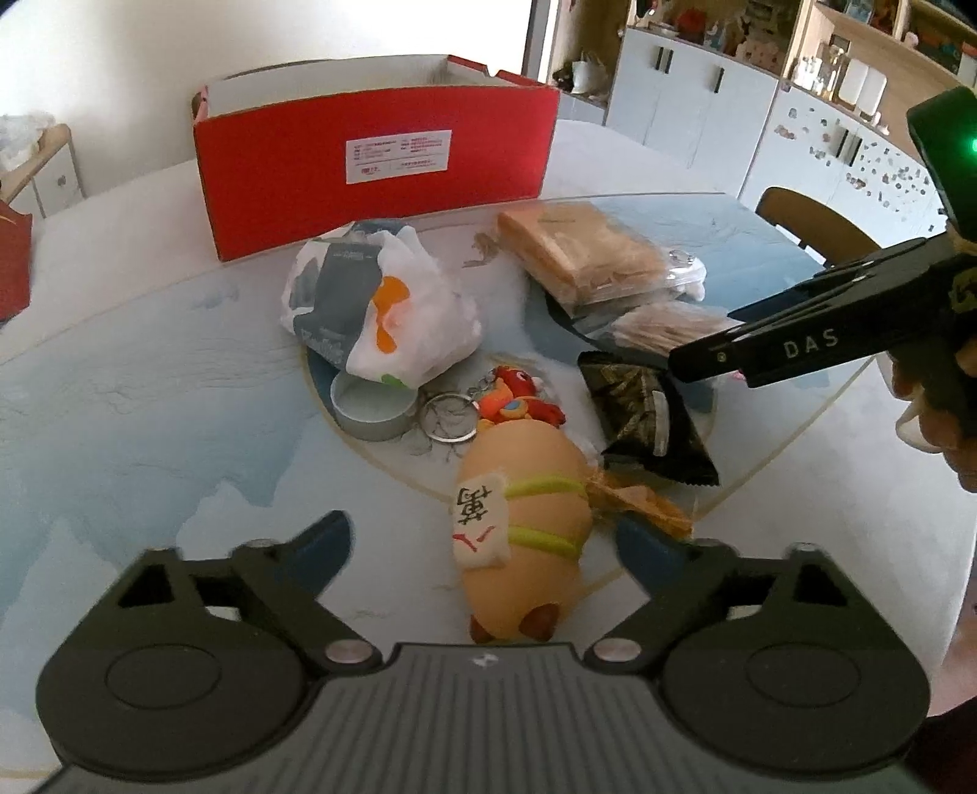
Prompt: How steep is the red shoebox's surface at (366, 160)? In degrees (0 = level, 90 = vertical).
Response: 86°

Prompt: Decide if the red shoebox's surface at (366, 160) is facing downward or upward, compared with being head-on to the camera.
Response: Down

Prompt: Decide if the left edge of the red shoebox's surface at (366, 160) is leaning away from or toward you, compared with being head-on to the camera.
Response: Toward

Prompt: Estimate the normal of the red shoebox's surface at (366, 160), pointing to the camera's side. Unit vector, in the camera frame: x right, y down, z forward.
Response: x=0.48, y=0.73, z=-0.48

